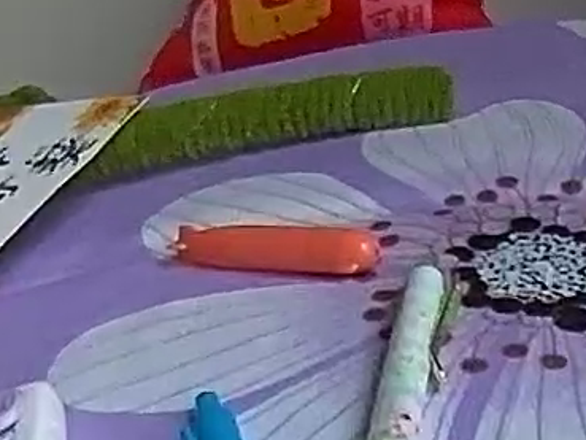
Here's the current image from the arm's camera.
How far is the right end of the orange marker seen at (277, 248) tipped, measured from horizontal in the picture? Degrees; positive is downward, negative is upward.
3
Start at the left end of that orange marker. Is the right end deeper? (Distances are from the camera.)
No
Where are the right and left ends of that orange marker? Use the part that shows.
(380, 255) and (174, 245)
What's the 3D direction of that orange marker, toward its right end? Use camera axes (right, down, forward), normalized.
x=0.82, y=0.05, z=-0.56
